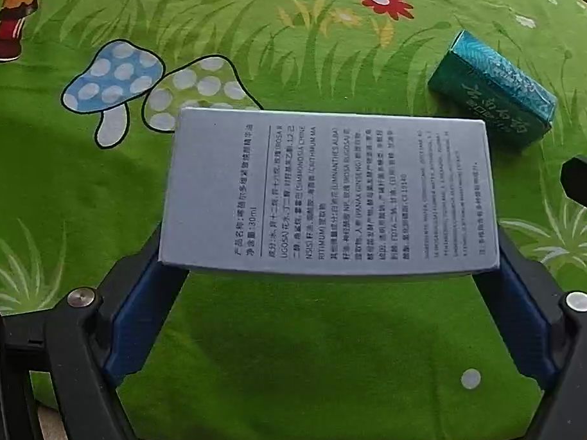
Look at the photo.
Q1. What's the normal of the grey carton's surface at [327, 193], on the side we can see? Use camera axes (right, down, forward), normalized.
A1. (0.02, -0.16, -0.99)

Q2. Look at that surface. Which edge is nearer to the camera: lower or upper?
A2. The lower edge

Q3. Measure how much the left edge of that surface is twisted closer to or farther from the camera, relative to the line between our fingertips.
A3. 5 degrees closer to the camera

